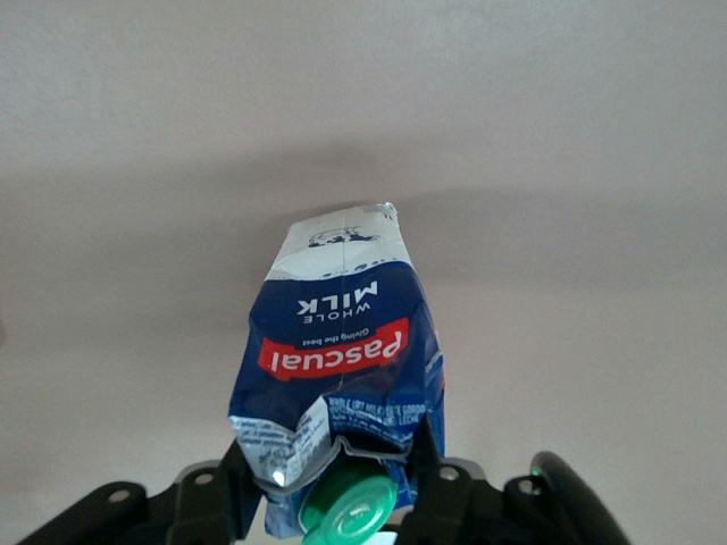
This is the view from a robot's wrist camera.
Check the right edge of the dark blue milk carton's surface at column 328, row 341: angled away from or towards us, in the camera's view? Towards
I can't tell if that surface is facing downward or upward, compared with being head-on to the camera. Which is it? Up
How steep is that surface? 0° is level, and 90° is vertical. 77 deg
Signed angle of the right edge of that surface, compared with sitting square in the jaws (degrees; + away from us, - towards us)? -5
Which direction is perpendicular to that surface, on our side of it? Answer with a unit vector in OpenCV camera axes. (-0.10, -0.80, -0.60)
